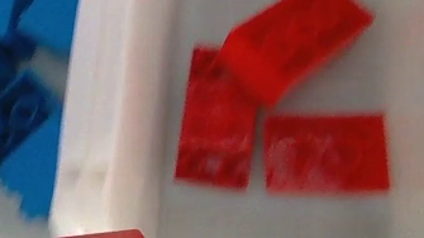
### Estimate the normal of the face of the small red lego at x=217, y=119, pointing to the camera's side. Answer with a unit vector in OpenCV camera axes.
x=-0.14, y=-0.22, z=-0.97

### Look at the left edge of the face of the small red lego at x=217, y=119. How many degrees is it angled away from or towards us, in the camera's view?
8 degrees away.

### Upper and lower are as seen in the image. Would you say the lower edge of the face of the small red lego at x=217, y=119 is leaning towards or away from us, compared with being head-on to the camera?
Towards.

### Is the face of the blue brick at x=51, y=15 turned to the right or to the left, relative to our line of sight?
Left.

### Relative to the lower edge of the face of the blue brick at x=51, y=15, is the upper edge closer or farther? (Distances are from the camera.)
Farther.

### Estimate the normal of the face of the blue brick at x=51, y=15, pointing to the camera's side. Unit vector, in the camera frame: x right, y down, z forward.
x=-0.14, y=-0.23, z=-0.96

